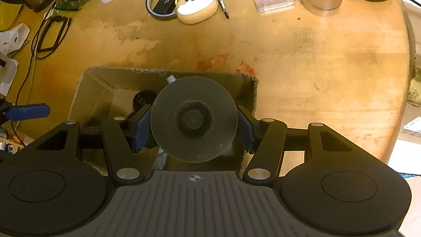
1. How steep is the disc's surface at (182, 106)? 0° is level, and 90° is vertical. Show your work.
Normal (right, down, forward): x=0.02, y=-0.19, z=-0.98
Up: x=-0.21, y=-0.25, z=-0.94
Result: 14 degrees
